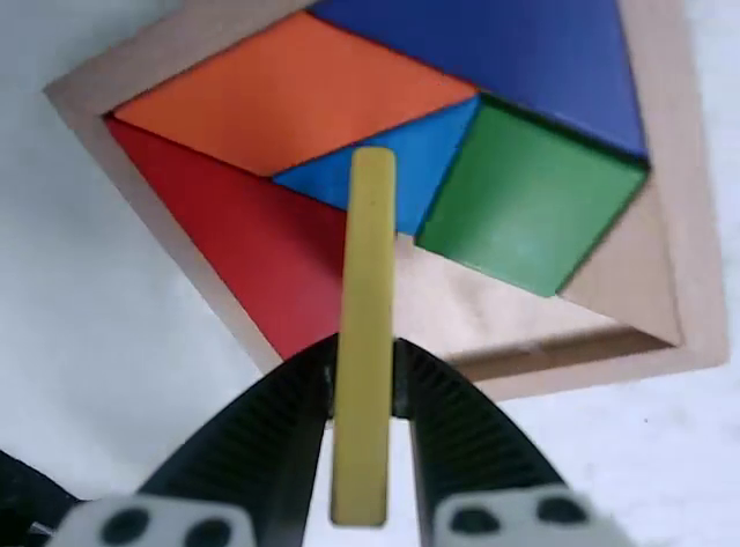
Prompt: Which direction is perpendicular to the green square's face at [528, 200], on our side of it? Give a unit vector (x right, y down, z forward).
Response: [-0.13, 0.54, -0.83]

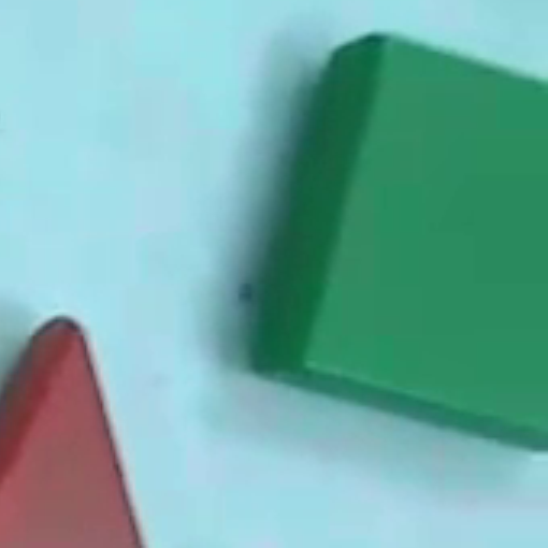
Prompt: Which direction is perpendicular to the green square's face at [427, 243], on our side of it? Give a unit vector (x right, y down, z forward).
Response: [0.47, -0.10, -0.88]

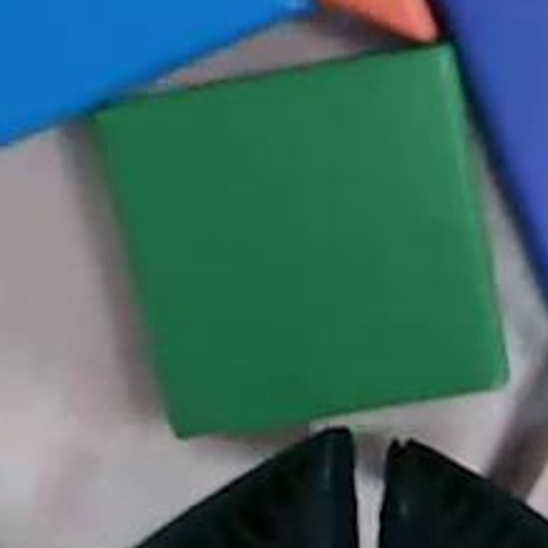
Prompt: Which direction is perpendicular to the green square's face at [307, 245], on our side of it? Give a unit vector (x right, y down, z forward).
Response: [-0.16, 0.27, -0.95]

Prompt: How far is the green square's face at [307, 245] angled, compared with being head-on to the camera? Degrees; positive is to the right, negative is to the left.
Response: -8

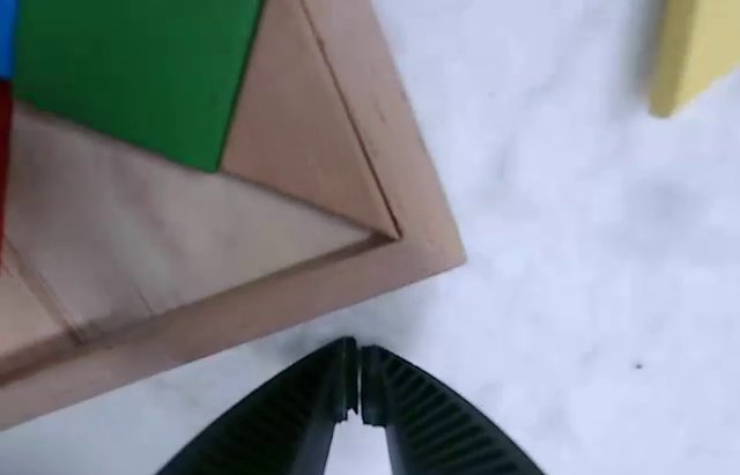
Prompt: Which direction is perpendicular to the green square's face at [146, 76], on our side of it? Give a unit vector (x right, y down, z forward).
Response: [-0.06, 0.35, -0.94]

